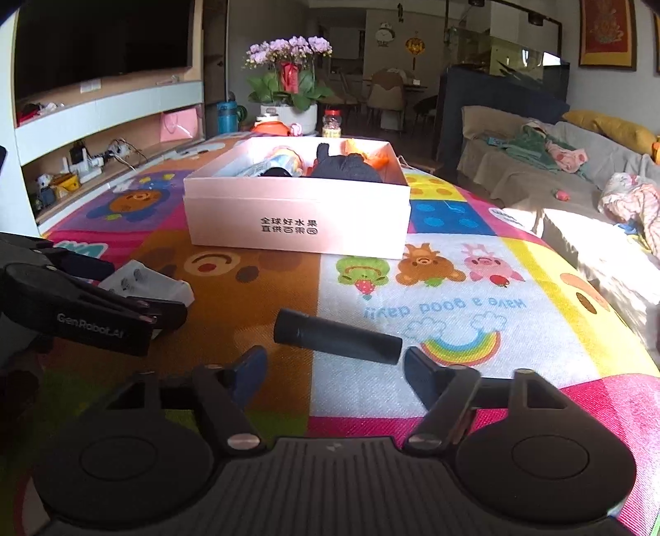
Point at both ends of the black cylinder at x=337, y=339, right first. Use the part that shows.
x=400, y=352 and x=274, y=324
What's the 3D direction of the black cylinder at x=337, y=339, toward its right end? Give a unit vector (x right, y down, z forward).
(0.97, 0.20, -0.13)
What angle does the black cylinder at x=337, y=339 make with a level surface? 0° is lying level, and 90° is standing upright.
5 deg
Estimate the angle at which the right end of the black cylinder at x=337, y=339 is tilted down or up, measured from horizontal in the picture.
down by 12 deg
